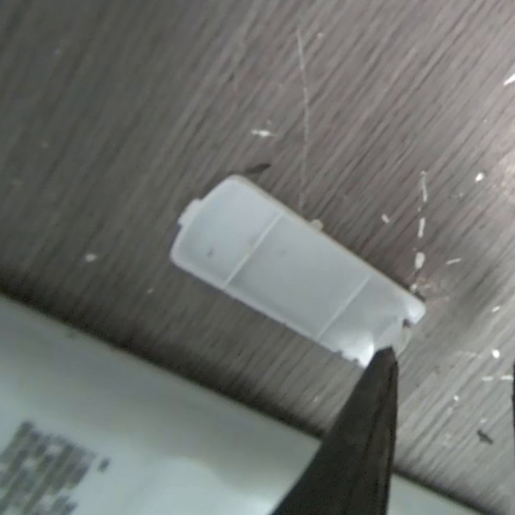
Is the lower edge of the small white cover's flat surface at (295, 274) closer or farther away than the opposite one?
Farther away
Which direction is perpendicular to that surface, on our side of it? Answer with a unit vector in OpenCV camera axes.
[-0.29, 0.53, -0.80]
